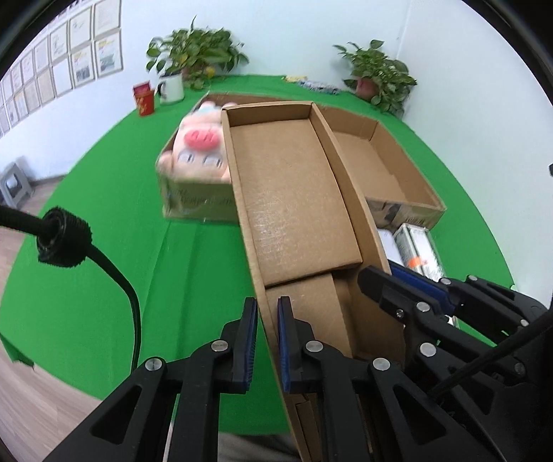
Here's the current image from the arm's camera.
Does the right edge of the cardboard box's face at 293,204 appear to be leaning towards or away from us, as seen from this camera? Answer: away
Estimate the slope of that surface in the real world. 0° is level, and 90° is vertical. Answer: 20 degrees
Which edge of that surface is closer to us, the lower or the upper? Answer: the lower edge
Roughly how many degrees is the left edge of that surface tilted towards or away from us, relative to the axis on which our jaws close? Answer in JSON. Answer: {"direction": "towards", "degrees": 3}
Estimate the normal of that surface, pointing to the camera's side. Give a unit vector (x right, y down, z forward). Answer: x=0.10, y=-0.33, z=-0.94
